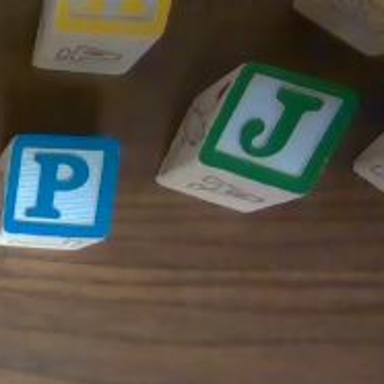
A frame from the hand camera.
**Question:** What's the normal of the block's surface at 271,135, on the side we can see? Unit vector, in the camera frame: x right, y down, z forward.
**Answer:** (0.34, -0.15, -0.93)

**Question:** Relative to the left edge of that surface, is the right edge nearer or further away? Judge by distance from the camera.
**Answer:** further away

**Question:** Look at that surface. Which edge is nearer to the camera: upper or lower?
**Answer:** lower

